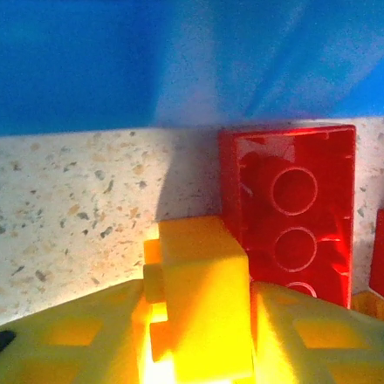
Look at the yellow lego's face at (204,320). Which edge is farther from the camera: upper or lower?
The lower edge
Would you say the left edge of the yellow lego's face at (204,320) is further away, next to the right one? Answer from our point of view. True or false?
False
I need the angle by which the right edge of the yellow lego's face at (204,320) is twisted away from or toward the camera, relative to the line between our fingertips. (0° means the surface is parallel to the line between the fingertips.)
Away from the camera by 9°
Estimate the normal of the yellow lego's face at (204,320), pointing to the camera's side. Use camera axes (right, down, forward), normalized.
x=0.13, y=0.13, z=-0.98
